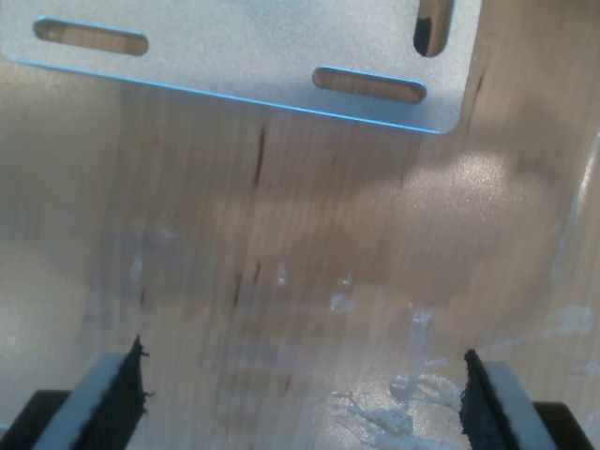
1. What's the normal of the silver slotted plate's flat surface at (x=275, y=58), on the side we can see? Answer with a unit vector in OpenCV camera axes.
(-0.04, 0.19, -0.98)
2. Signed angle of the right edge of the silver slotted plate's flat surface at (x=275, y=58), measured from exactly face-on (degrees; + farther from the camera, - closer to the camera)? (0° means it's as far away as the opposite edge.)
-5
